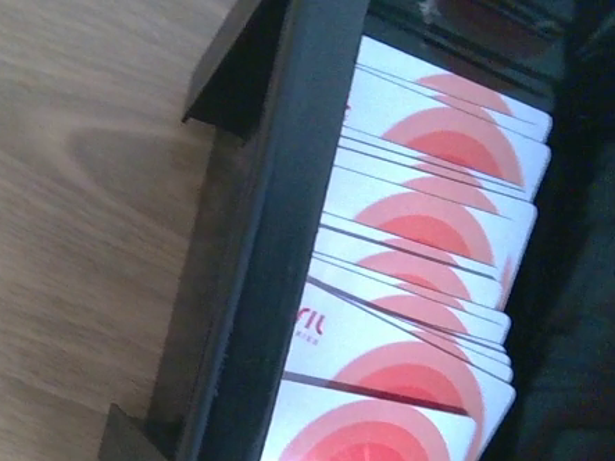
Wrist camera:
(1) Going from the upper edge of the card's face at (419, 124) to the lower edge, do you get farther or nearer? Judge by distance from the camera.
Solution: Nearer
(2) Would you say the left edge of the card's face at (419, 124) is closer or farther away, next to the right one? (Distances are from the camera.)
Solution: Closer
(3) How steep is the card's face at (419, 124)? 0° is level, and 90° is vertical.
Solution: 0 degrees
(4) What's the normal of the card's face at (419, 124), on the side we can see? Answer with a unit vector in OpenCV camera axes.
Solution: [0.45, -0.19, -0.87]
